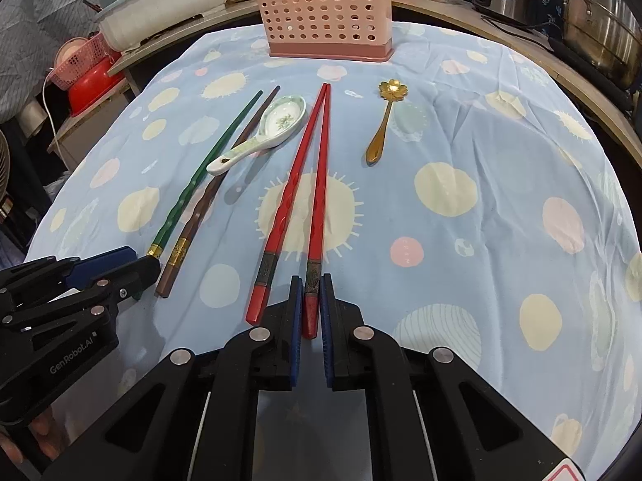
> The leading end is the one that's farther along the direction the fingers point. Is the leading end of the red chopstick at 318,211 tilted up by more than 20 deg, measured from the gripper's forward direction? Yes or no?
Yes
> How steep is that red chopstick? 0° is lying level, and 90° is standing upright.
1 deg
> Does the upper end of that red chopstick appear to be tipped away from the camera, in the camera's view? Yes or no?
Yes
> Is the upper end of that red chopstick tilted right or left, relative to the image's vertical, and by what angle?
5 deg right
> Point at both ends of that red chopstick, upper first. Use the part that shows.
328,84 and 307,338
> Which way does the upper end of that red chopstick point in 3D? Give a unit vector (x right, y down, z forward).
x=0.06, y=-0.86, z=0.50
